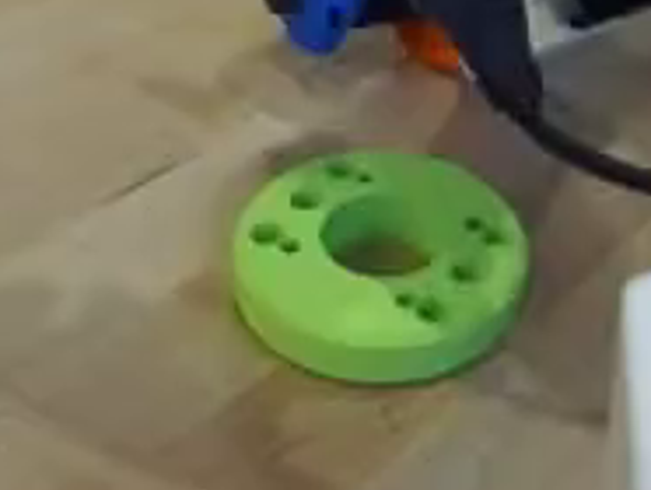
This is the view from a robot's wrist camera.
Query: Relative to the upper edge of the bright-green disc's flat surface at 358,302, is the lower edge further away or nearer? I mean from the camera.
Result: nearer
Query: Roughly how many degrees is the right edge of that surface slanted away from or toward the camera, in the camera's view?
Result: away by 2°
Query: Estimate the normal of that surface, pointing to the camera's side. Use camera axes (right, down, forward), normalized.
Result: x=0.02, y=-0.73, z=-0.68
